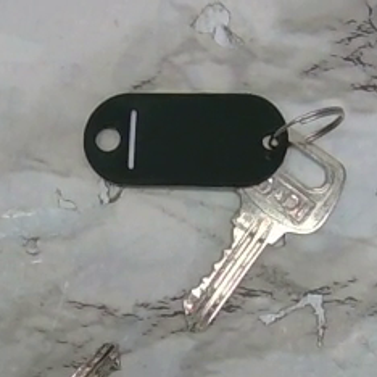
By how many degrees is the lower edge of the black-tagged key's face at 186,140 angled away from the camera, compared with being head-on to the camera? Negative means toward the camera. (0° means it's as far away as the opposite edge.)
-16
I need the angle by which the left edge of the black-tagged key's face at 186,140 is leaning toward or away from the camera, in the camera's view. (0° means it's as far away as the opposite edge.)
2° away from the camera
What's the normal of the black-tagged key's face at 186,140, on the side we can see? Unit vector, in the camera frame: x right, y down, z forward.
x=-0.02, y=-0.21, z=-0.98
